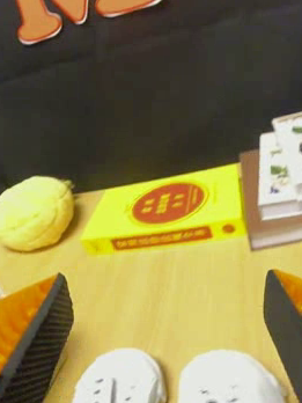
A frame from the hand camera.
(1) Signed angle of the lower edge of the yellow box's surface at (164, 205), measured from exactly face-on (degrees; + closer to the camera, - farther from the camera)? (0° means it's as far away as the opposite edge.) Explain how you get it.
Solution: Normal (right, down, forward): (-0.31, -0.81, -0.51)
Result: 57
